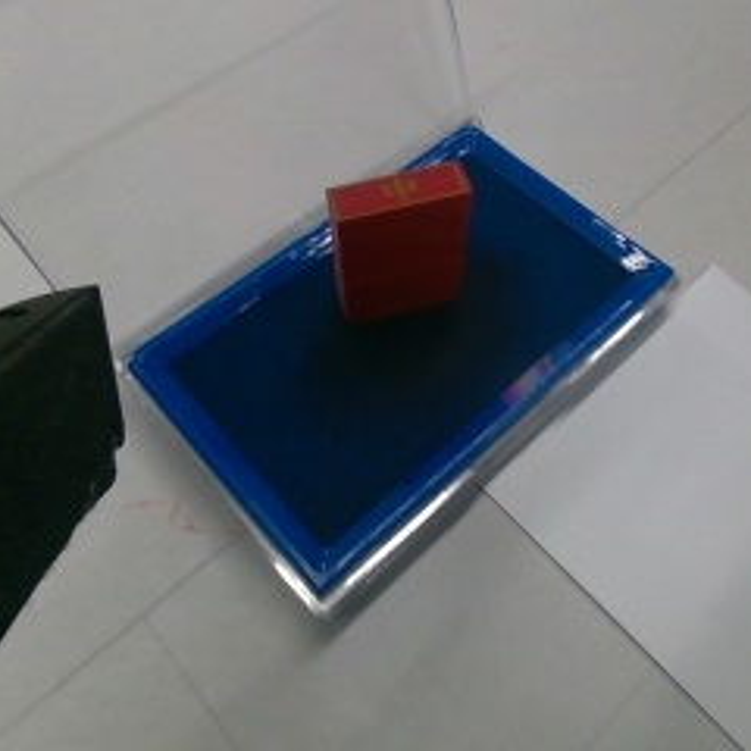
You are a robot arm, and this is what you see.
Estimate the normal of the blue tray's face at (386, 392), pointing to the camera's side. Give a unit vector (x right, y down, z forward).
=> [-0.03, -0.48, -0.88]
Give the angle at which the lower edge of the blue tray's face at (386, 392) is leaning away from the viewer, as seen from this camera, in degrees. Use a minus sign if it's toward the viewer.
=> -27
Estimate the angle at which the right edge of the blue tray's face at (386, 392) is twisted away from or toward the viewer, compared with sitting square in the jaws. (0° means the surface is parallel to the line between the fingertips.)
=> 1° away from the viewer
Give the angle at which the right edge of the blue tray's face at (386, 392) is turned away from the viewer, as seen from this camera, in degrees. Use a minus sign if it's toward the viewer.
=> -1
